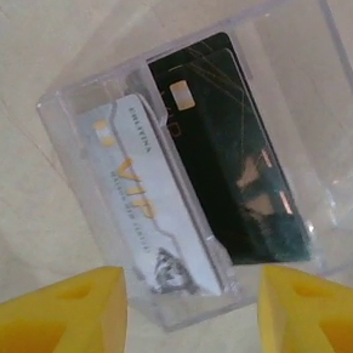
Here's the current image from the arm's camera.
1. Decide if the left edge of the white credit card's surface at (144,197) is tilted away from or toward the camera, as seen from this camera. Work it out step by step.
Normal (right, down, forward): x=-0.61, y=0.43, z=-0.66
Result: Away
